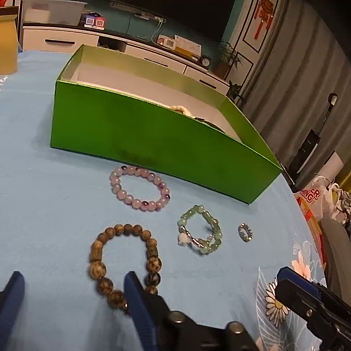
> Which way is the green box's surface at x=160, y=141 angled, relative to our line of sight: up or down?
Down
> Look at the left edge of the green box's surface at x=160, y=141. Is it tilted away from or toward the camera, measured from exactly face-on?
Toward the camera
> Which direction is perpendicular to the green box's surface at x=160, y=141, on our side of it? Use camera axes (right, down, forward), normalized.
[0.16, 0.70, -0.69]
